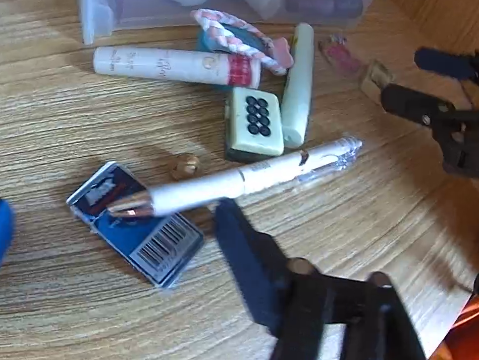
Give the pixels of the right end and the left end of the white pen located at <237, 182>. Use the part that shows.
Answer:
<361, 141> and <107, 212>
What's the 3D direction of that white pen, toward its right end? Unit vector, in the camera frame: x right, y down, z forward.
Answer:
(0.83, -0.21, 0.52)
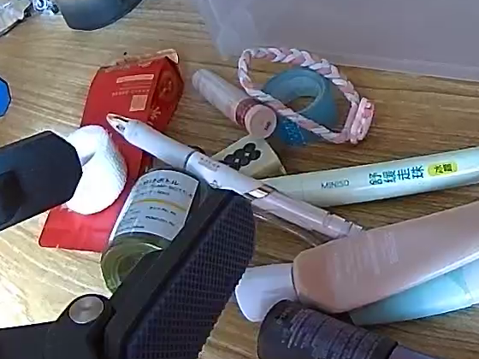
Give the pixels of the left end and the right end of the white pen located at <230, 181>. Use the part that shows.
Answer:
<107, 115> and <358, 237>
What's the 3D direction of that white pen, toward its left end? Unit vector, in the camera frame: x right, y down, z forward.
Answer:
(-0.85, -0.38, 0.37)
